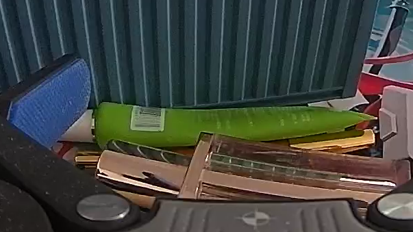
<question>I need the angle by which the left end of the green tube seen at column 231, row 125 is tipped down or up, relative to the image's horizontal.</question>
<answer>2 degrees down</answer>
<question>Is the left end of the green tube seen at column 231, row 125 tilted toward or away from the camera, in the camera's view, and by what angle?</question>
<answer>7 degrees toward the camera</answer>
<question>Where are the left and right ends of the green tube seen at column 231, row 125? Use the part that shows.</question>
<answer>column 92, row 125 and column 370, row 116</answer>
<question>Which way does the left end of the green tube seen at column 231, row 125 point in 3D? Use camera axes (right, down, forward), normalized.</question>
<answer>x=-1.00, y=0.03, z=-0.07</answer>
